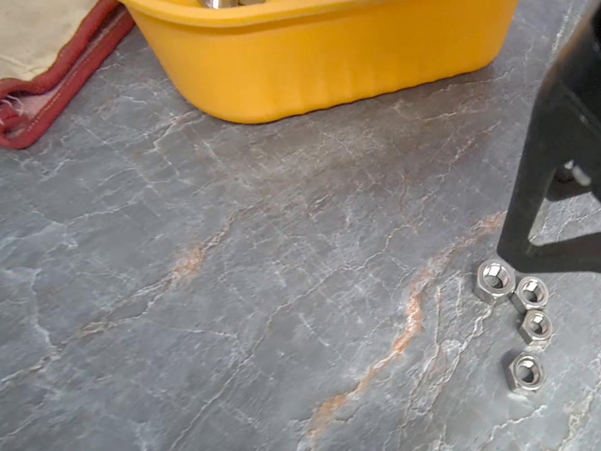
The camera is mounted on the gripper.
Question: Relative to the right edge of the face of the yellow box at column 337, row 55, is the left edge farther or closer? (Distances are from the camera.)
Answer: Closer.

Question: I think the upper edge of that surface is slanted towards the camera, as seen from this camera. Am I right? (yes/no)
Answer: Yes.

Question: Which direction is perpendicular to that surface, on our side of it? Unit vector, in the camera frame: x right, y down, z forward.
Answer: (0.37, 0.81, -0.46)

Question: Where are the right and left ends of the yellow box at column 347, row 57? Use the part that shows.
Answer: column 516, row 36 and column 156, row 81

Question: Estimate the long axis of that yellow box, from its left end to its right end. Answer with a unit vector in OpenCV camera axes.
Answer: (0.93, -0.32, 0.16)

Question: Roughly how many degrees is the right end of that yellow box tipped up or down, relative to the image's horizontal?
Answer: Up by 7 degrees.

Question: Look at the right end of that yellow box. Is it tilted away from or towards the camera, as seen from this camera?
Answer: Away from the camera.

